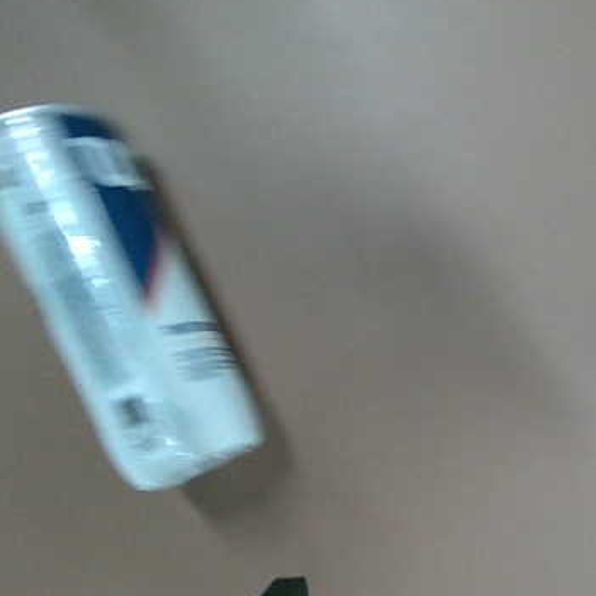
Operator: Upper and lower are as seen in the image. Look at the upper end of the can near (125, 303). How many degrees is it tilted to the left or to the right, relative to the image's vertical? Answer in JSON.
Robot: {"direction": "left", "degrees": 24}
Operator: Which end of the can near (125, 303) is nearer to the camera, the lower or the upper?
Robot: lower
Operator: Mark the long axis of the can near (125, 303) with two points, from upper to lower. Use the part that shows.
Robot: (39, 105) and (200, 475)
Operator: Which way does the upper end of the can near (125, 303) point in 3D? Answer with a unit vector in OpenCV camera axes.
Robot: (-0.37, -0.89, 0.25)
